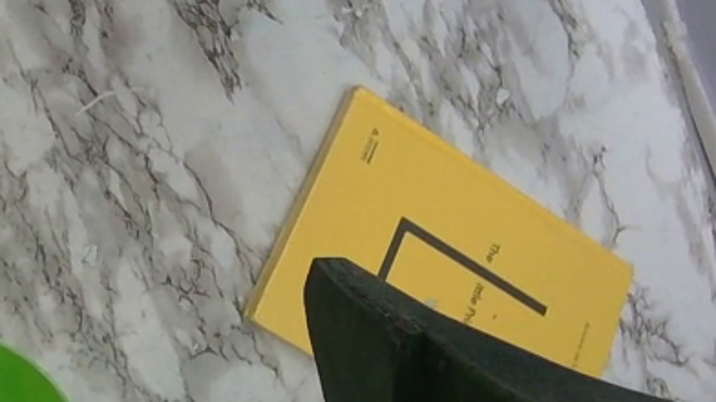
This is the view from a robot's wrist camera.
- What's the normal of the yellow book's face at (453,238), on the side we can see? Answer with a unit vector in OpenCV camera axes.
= [0.52, -0.11, -0.85]
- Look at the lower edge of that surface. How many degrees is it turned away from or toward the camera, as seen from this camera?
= 5 degrees toward the camera
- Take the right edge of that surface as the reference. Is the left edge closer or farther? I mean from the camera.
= closer
